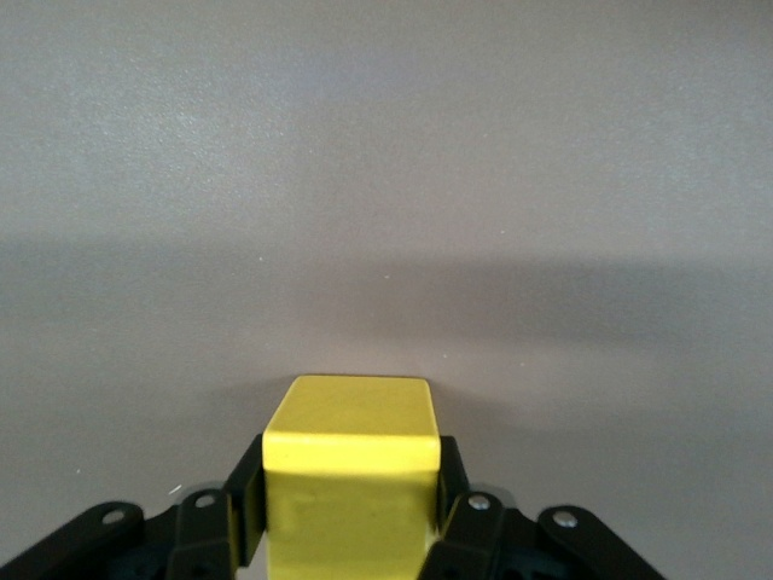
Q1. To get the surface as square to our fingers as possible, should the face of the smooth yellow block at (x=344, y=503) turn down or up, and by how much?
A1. turn it 1° up

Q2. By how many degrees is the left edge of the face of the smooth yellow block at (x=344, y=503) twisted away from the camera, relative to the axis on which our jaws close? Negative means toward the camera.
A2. -1

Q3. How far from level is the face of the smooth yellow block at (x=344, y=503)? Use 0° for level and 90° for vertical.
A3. 4°

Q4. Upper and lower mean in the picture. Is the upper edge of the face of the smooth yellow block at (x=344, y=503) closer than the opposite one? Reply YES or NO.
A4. YES

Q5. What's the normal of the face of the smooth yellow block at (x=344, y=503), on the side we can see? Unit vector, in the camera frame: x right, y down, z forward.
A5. (0.02, 0.12, -0.99)

